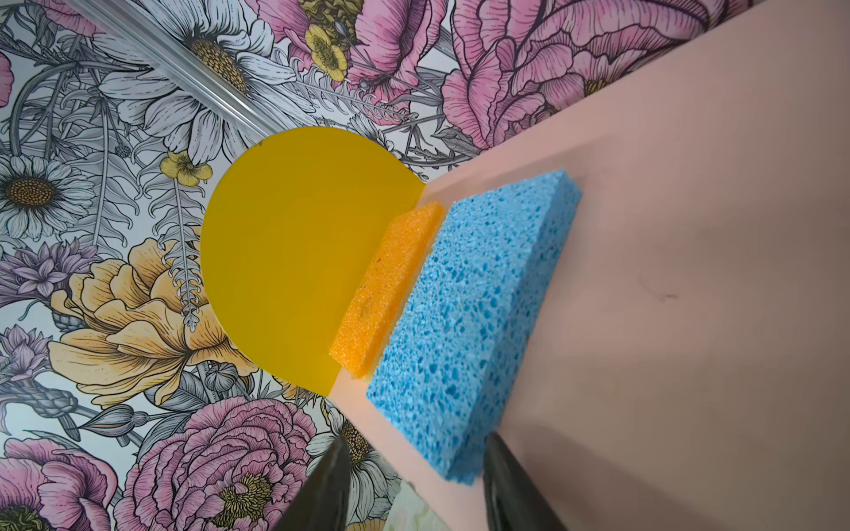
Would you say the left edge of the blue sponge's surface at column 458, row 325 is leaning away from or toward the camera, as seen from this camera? away from the camera
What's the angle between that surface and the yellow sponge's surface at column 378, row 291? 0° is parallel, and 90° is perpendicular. 3°
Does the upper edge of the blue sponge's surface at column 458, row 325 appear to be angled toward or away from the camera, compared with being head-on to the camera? away from the camera
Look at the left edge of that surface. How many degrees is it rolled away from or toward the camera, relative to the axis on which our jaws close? 47° away from the camera
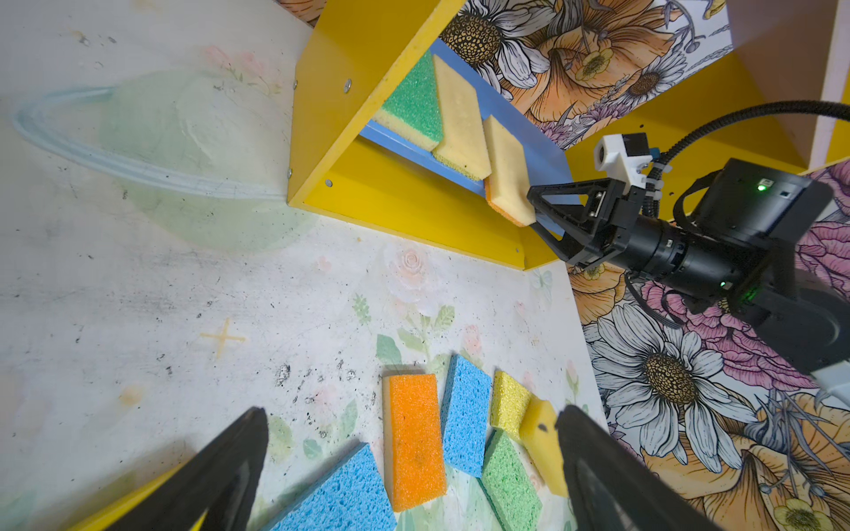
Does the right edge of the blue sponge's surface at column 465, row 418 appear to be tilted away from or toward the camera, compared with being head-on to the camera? away from the camera
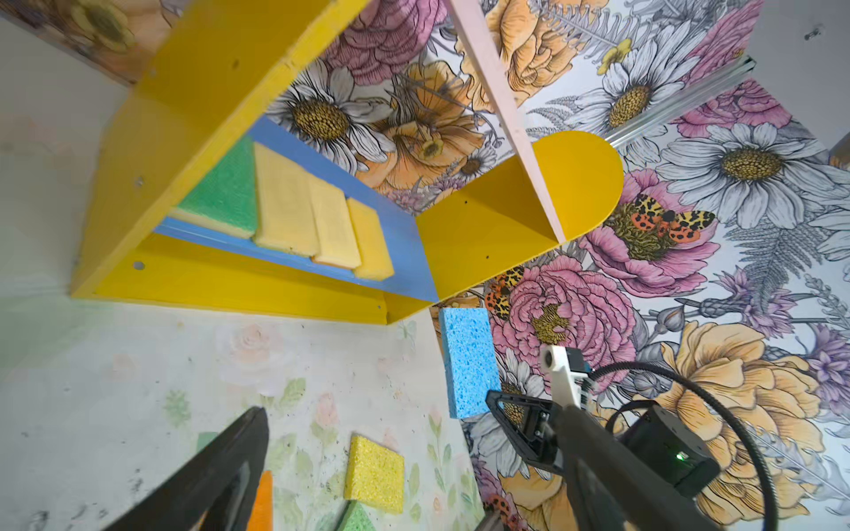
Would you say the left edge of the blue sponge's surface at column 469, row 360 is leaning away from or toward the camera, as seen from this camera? toward the camera
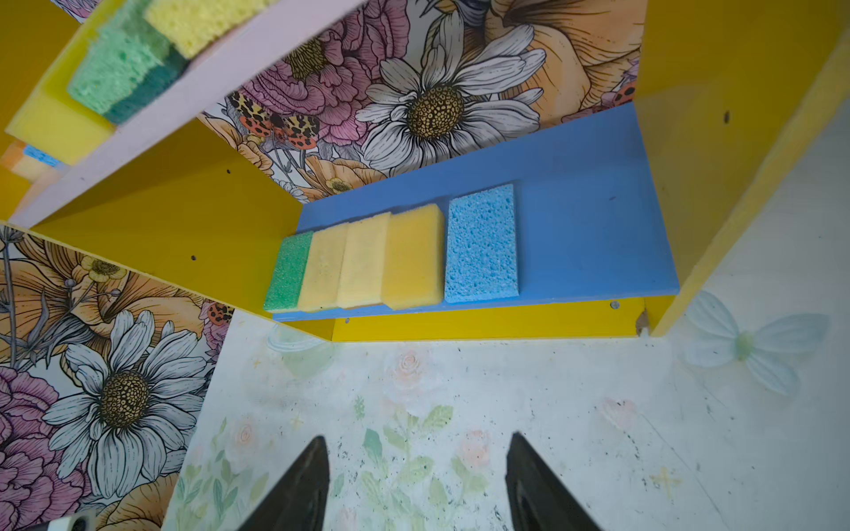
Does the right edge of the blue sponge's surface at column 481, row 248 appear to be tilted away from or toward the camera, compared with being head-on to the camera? toward the camera
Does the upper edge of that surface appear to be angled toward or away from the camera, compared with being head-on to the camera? away from the camera
